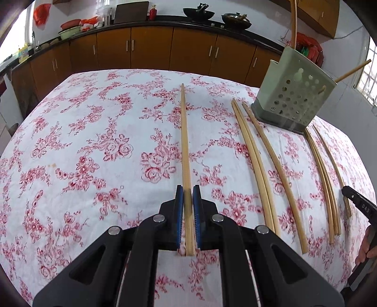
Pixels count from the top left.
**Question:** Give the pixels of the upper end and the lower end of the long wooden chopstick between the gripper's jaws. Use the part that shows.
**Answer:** (182,83) and (191,255)

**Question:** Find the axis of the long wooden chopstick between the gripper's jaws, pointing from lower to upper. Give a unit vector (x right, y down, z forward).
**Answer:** x=-0.05, y=-0.77, z=0.63

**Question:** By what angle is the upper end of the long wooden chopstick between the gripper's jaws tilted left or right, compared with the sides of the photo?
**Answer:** Left by 3°

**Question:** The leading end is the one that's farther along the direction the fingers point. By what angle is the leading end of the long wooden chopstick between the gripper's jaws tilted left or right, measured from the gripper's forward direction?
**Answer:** Left by 3°

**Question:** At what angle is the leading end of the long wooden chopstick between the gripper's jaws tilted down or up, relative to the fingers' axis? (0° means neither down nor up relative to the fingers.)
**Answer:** Up by 35°

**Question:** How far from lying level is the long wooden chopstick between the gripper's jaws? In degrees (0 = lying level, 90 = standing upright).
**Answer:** 1°

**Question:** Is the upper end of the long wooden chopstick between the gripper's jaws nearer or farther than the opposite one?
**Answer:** Farther

